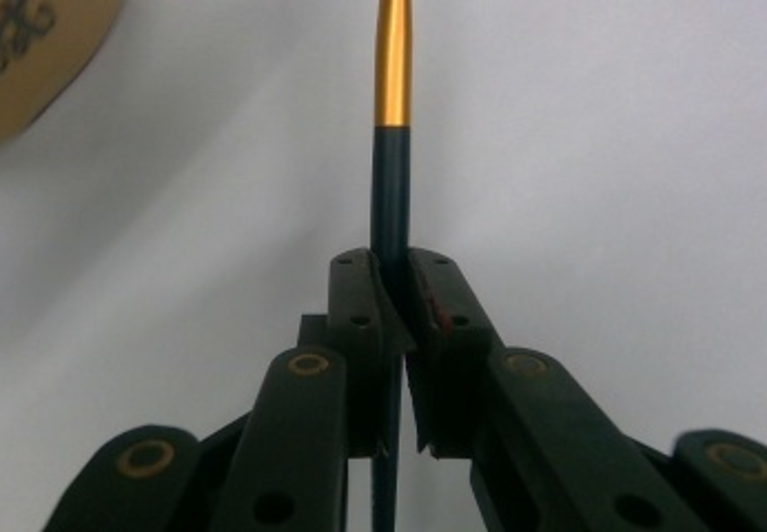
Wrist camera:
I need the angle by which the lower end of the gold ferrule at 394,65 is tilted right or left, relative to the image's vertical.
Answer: left by 3 deg
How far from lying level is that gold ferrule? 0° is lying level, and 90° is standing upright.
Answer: 4 deg
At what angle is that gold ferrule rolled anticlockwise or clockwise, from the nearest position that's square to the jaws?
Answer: clockwise by 2 deg
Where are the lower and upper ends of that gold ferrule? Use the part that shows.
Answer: 391,125 and 397,0
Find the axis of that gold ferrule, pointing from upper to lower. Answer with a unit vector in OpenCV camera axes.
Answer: [-0.05, 0.98, 0.21]
